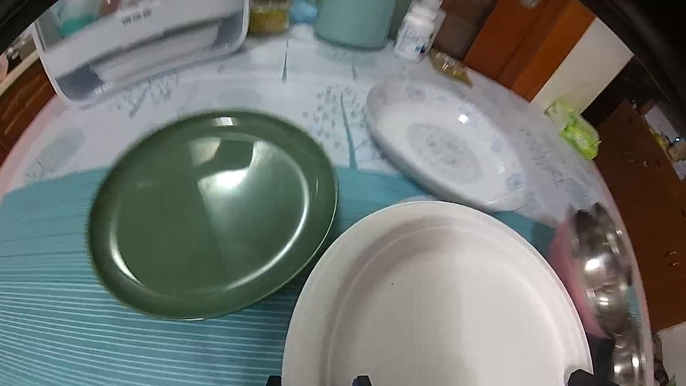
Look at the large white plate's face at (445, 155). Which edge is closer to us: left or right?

the left edge

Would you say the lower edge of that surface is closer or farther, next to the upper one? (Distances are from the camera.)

closer

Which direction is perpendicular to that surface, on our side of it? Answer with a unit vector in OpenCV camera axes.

[0.22, -0.62, -0.75]

